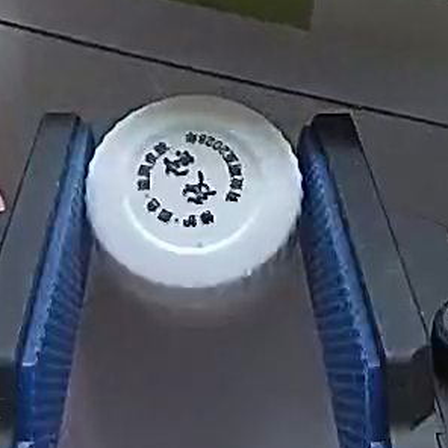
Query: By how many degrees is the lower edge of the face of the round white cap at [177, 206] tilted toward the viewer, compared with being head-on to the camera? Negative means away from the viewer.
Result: 17
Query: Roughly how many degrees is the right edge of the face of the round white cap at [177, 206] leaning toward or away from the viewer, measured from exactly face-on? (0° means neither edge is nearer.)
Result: toward by 5°
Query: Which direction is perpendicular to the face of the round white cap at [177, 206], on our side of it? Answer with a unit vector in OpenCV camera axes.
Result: (-0.04, -0.28, -0.96)
